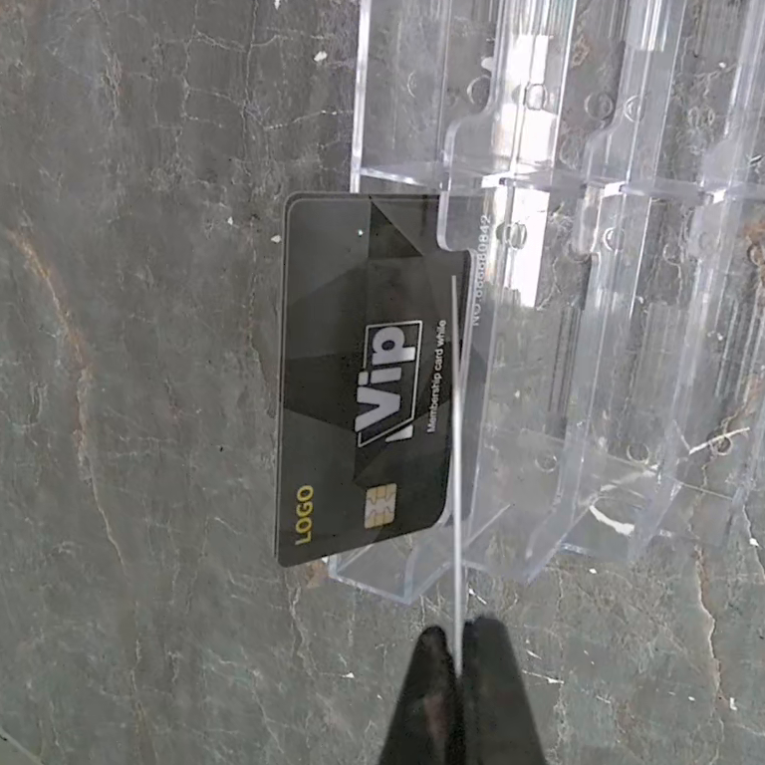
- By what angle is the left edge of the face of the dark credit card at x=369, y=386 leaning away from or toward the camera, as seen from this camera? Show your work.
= Normal (right, down, forward): (0.49, 0.39, -0.78)
Result: Toward by 31°
